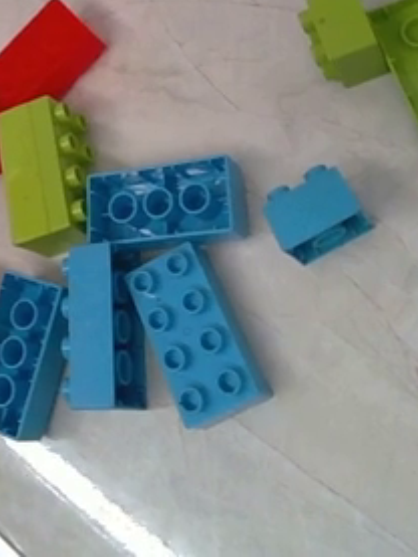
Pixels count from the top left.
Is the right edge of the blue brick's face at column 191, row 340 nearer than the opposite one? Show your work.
Normal (right, down, forward): x=-0.32, y=-0.15, z=-0.94
Result: yes
